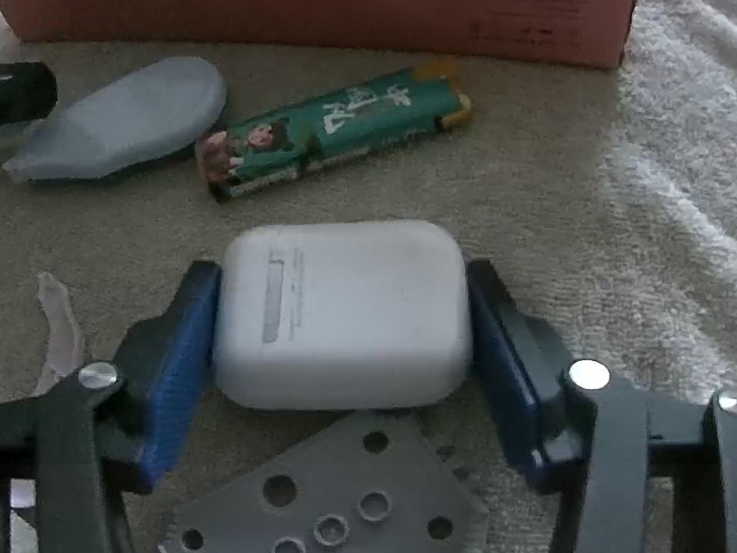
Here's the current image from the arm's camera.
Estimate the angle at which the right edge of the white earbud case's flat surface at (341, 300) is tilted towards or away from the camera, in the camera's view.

Towards by 3 degrees.

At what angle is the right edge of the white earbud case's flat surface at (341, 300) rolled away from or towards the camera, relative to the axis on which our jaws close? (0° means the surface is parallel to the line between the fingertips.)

Towards by 4 degrees.

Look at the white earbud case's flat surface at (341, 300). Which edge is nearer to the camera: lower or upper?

Lower.

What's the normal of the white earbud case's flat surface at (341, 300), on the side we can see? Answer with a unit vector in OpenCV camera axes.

x=-0.01, y=-0.43, z=-0.90

